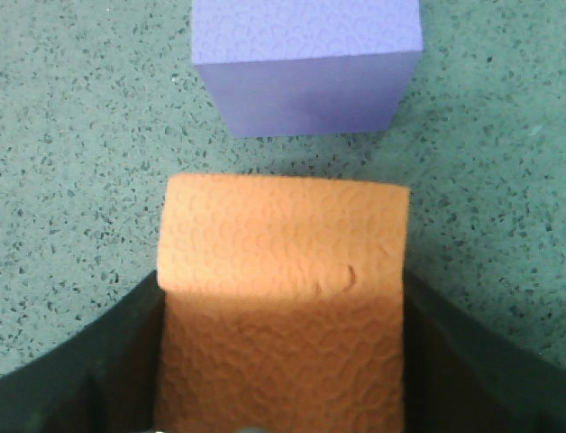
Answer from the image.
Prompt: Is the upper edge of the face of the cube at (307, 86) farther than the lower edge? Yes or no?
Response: No.

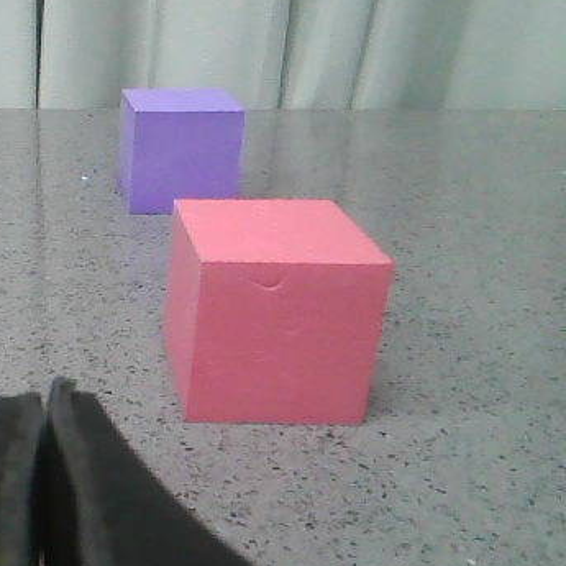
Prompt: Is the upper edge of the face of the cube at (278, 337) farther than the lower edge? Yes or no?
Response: No.

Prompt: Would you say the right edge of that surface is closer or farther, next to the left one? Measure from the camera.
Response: Farther.

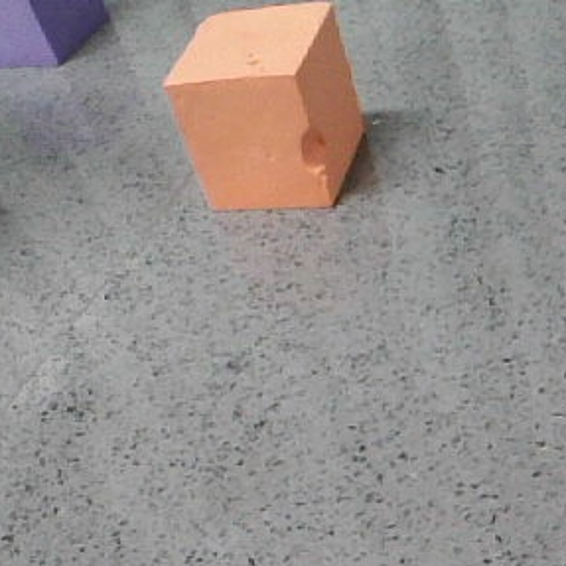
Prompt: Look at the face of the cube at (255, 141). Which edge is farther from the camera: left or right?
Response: The left edge.

